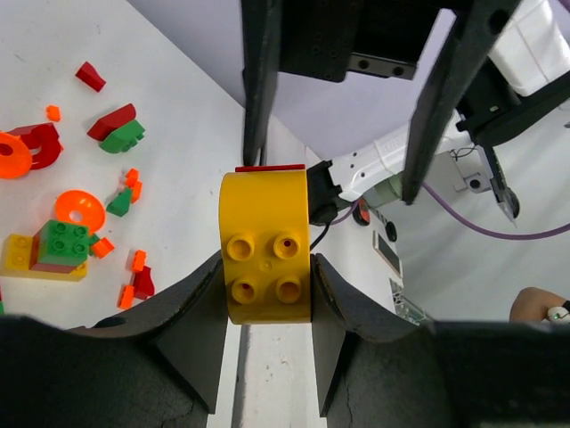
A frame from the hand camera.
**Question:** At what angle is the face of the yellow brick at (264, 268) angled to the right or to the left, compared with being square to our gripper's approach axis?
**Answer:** 3° left

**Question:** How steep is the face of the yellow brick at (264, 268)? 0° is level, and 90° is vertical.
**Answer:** 68°

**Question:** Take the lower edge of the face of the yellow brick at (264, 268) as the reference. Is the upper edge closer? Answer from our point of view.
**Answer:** yes

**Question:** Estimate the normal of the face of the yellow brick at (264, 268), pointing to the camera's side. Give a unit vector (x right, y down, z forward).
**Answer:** x=-0.04, y=0.23, z=-0.97

